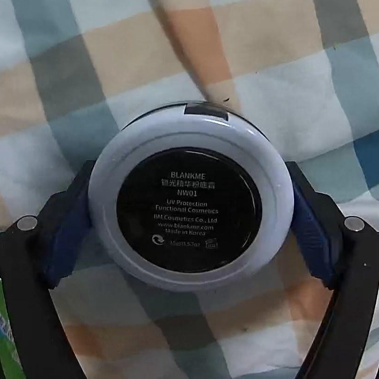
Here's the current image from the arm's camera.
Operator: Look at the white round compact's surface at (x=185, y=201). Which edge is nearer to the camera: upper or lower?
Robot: upper
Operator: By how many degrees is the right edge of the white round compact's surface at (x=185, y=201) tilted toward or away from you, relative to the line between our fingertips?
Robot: toward by 4 degrees
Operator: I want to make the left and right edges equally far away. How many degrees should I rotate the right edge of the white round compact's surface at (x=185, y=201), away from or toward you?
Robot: turn it away from me by 5 degrees
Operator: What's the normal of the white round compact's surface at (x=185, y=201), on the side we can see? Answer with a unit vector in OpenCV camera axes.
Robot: x=-0.07, y=0.34, z=-0.94
